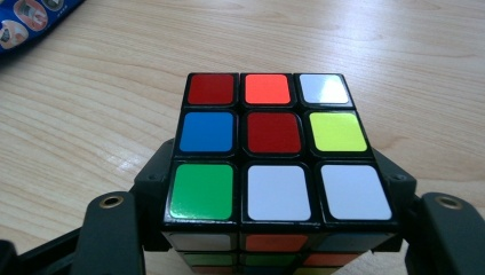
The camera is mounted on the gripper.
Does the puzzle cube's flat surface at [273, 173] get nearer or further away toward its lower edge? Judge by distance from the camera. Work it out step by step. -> Normal (right, down, forward): (-0.01, -0.55, -0.84)
Result: nearer
